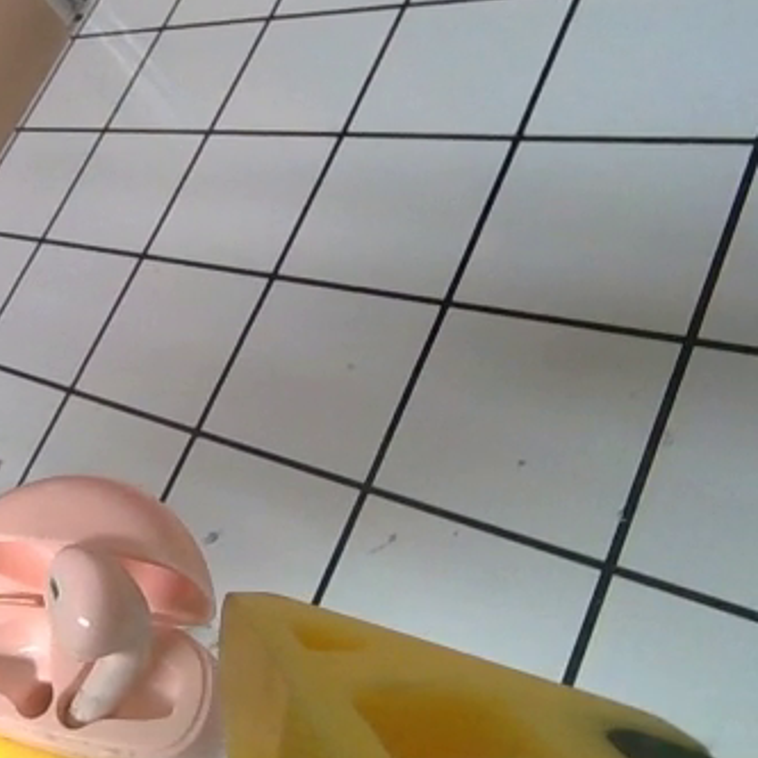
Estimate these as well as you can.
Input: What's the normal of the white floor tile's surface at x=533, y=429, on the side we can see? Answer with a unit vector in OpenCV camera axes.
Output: (-0.32, -0.46, -0.83)
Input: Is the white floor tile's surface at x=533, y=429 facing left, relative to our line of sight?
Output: Yes
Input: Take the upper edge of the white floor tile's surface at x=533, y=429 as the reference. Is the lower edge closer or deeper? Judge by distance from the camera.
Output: Closer
